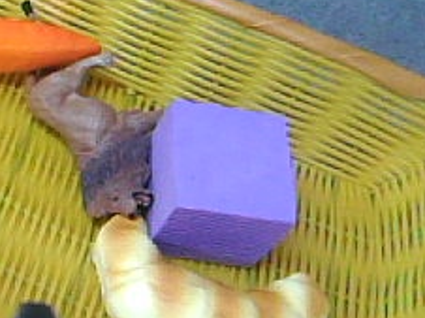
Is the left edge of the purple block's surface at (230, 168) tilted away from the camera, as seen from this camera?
Nope.
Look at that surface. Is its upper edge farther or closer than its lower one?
Farther.
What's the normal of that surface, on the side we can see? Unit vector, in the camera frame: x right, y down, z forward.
(0.34, -0.50, -0.80)
